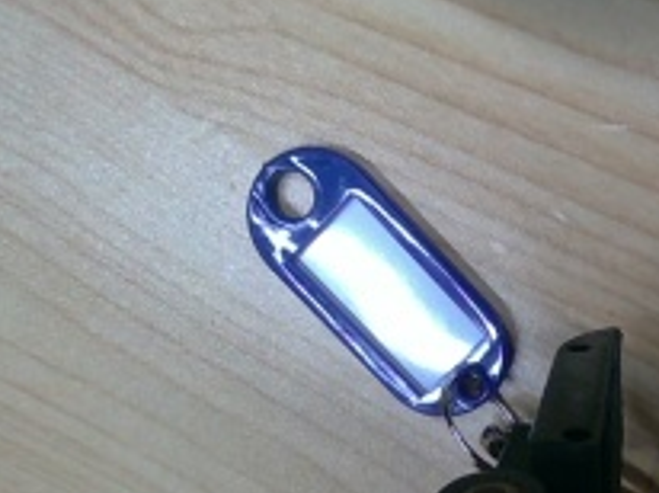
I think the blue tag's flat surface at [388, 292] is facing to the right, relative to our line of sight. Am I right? No
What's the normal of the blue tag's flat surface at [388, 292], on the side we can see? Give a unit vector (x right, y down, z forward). (-0.43, 0.09, -0.90)
